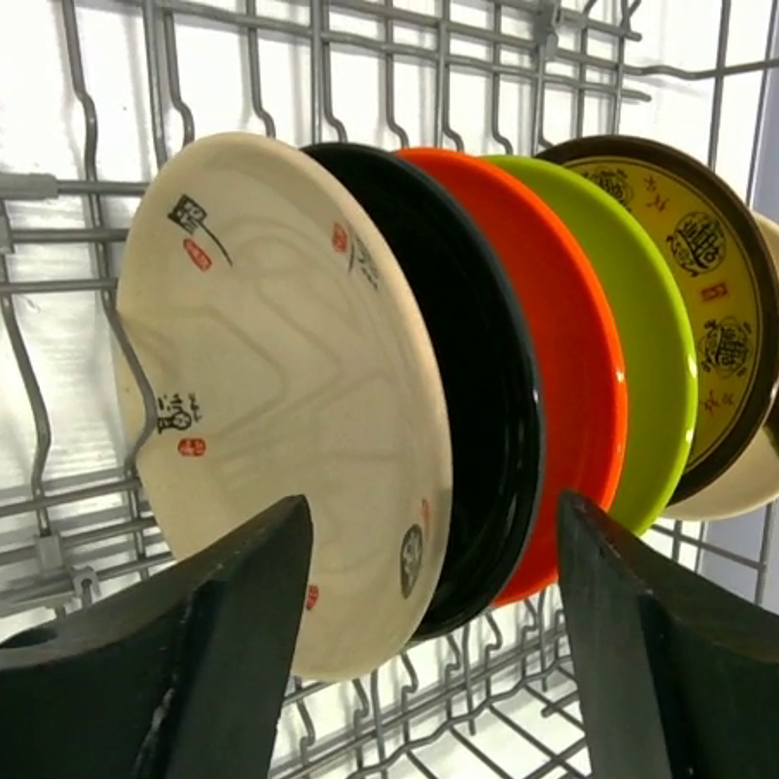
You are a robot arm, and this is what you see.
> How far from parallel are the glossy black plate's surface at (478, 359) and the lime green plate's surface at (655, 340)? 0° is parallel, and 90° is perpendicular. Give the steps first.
Normal (right, down, forward): [-0.64, 0.11, -0.76]
Other normal: [-0.69, 0.14, -0.71]
Result: 4 degrees
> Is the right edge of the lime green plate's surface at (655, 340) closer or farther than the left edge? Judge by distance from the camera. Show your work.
Normal (right, down, forward): [-0.69, 0.14, -0.71]
Result: Closer
